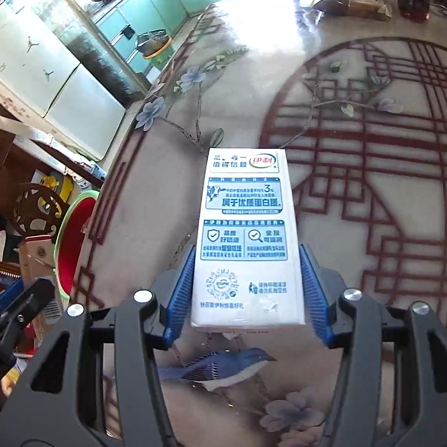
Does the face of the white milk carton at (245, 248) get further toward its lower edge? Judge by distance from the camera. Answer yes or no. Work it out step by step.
Normal (right, down, forward): (-0.06, -0.48, -0.87)
Result: No

